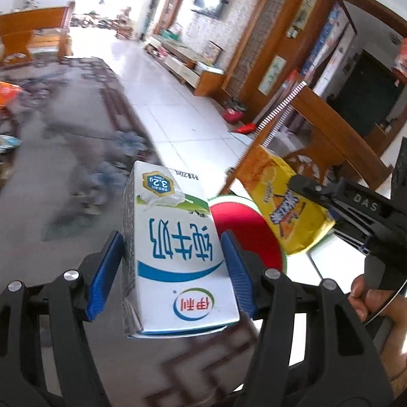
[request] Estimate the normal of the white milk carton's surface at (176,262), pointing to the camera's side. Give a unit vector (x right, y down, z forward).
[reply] (0.43, -0.59, -0.68)
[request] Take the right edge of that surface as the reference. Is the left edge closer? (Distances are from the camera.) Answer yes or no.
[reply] Yes.
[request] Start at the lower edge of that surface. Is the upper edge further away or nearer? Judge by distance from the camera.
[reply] Further away.
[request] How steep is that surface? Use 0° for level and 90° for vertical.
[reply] 4 degrees.
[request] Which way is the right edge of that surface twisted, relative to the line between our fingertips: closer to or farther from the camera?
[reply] Farther.
